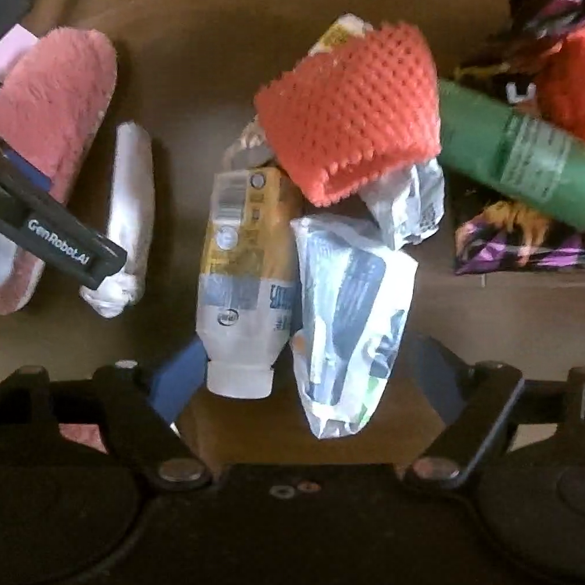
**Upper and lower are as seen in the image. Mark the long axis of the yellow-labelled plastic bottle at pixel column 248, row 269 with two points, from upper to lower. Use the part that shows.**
column 256, row 140 and column 243, row 399

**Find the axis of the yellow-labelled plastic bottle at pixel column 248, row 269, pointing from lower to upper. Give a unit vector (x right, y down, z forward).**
x=0.05, y=-1.00, z=-0.07

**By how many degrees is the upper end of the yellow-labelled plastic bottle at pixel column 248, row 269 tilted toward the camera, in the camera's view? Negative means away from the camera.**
1

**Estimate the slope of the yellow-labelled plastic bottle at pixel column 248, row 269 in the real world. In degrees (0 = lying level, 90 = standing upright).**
4°.

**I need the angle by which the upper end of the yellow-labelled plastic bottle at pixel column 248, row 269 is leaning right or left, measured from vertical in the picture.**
Right by 3°.

